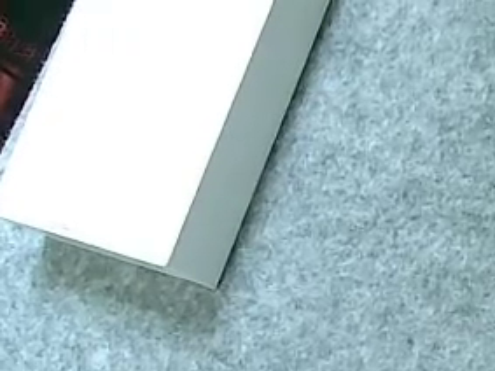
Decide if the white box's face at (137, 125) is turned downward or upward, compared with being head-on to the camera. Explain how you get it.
Normal (right, down, forward): x=-0.64, y=-0.39, z=-0.66
Result: Up.
